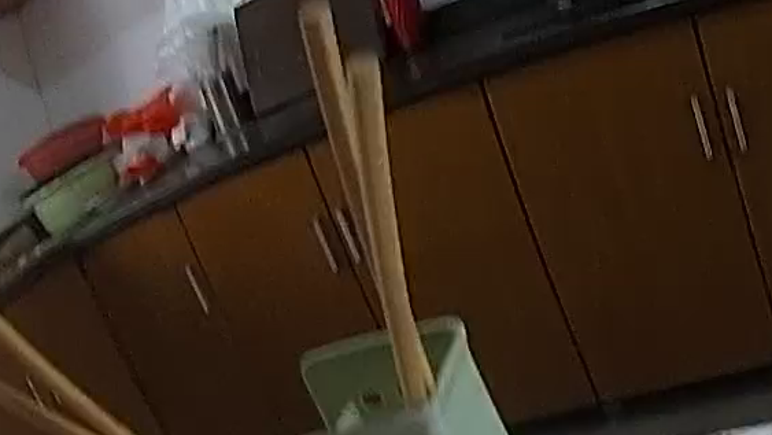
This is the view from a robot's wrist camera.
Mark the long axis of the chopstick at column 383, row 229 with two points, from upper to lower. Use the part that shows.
column 361, row 52 and column 419, row 405
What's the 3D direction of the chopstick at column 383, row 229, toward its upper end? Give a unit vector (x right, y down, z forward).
[-0.14, -0.78, -0.61]
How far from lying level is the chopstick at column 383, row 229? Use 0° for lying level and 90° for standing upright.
62 degrees
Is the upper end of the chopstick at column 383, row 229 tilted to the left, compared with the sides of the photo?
yep
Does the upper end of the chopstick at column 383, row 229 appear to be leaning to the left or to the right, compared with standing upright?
right
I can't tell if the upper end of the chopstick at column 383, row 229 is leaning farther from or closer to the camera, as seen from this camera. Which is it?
closer
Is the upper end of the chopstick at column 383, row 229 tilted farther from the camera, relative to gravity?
nope
